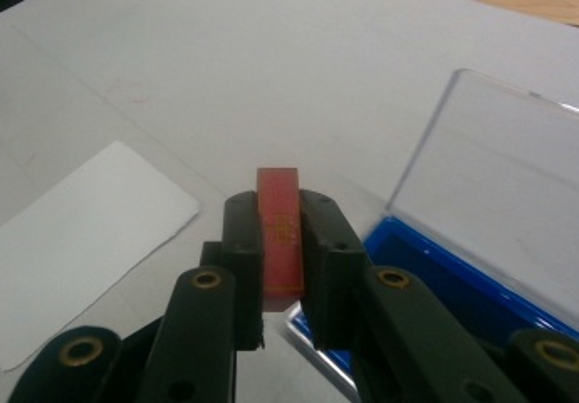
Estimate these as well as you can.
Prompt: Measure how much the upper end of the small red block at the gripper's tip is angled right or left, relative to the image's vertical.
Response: 4 degrees left

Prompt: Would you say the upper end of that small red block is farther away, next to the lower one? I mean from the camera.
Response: yes

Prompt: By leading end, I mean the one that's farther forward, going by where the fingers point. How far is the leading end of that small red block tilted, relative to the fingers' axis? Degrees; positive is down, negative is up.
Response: -44

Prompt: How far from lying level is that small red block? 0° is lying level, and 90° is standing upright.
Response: 7 degrees

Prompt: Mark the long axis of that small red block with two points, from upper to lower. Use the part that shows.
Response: (276,167) and (287,311)

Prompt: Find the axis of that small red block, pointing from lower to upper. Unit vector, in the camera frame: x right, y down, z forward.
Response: (-0.08, -0.89, 0.46)

